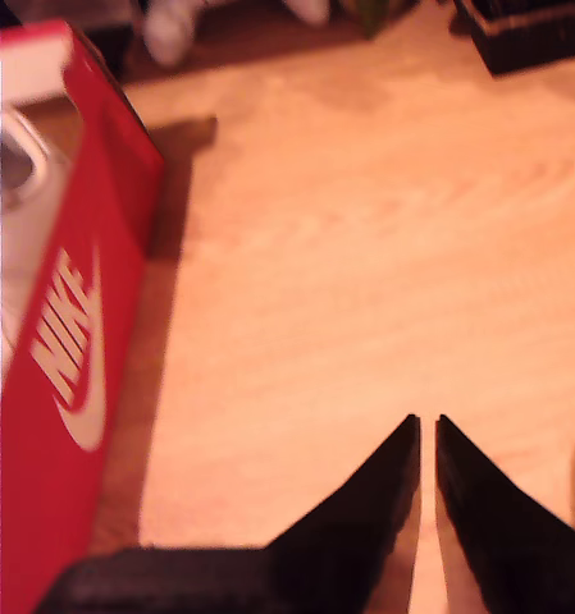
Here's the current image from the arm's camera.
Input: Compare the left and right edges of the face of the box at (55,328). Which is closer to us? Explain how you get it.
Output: Normal (right, down, forward): (0.96, -0.17, -0.24)
Result: Left
